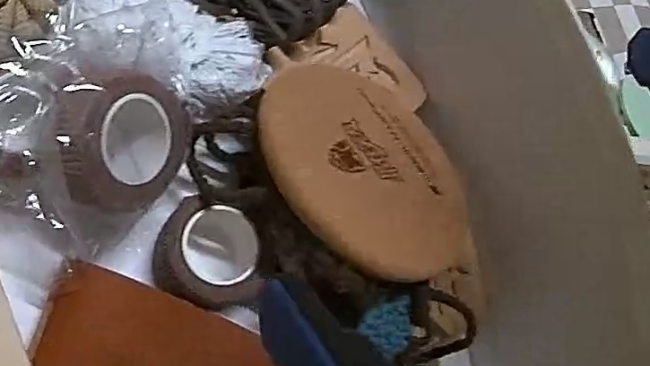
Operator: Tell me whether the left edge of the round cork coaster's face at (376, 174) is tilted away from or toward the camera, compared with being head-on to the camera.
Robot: Toward the camera.
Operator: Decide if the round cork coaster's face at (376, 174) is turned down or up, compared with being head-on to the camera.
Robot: Up.
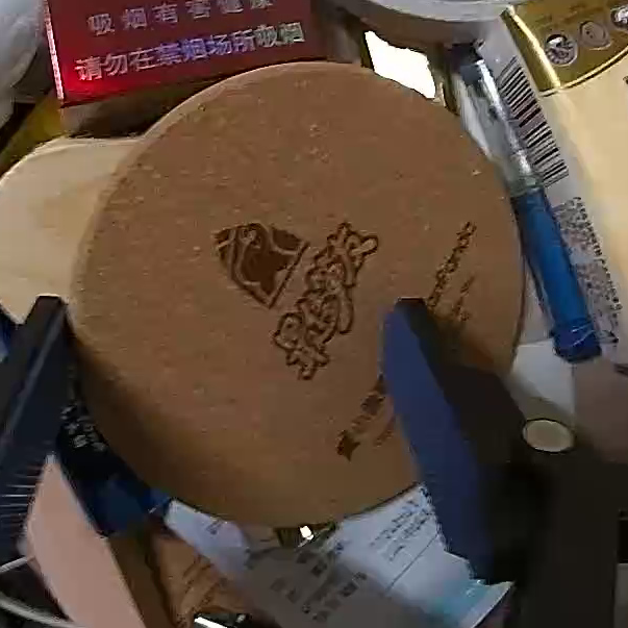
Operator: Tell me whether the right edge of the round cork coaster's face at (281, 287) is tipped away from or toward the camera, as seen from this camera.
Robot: Away from the camera.
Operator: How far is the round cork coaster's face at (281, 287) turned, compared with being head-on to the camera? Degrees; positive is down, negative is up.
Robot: 16
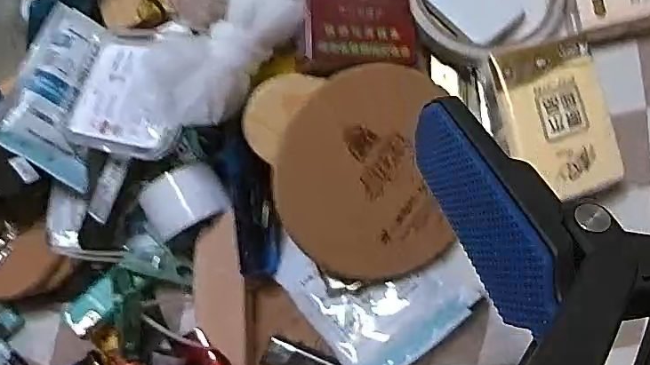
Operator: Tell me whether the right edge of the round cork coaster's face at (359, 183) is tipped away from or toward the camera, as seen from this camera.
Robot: Away from the camera.
